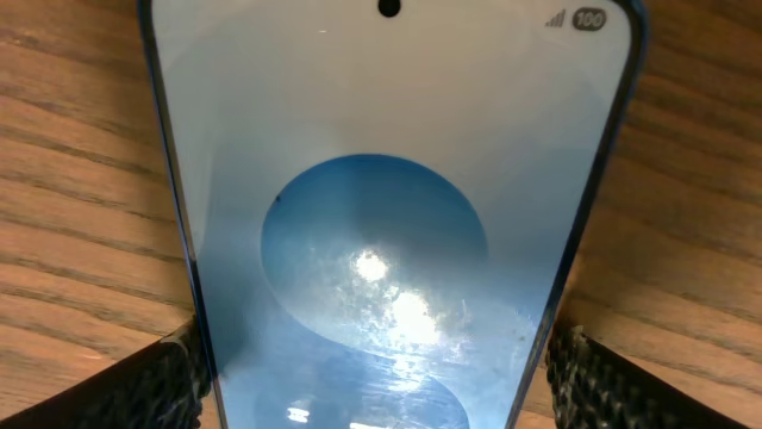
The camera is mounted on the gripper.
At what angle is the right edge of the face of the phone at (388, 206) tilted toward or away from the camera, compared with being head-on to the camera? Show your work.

Normal (right, down, forward): x=-0.04, y=0.43, z=-0.90
Result: Toward by 2 degrees

